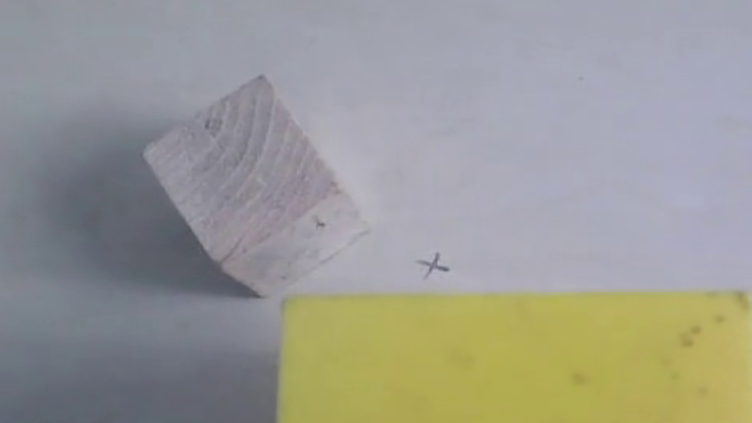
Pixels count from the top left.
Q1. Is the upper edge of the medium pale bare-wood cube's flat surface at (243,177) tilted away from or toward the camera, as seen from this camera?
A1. away

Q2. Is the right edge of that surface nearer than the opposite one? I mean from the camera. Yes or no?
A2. yes

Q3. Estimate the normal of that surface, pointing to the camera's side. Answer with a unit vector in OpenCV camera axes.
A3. (-0.16, -0.28, -0.95)

